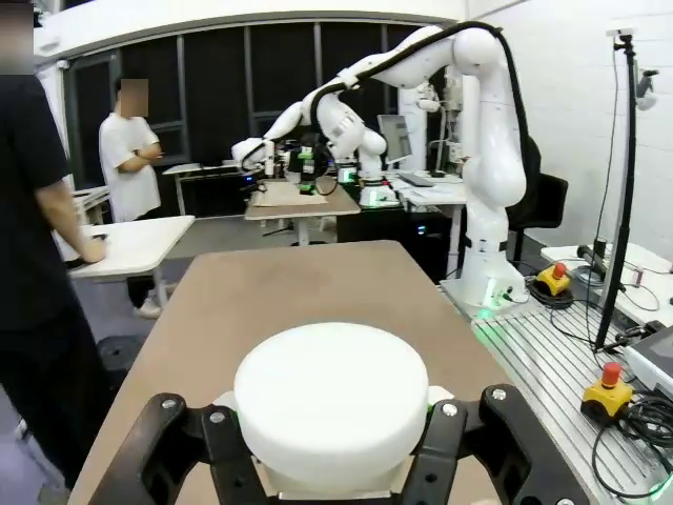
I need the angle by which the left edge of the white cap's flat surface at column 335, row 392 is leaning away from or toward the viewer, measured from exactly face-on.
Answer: away by 3°
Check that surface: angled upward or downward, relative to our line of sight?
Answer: up
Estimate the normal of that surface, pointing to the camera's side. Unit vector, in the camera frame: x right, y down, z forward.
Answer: x=-0.05, y=-0.89, z=-0.44
